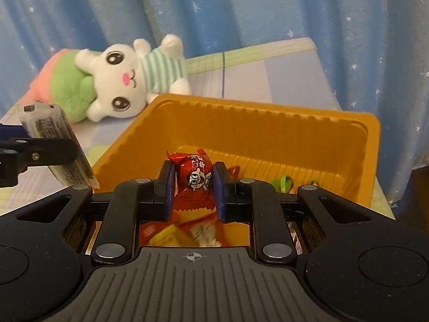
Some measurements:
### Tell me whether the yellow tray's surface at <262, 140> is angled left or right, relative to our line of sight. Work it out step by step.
Normal (right, down, forward): (-0.51, 0.55, -0.66)
Result: left

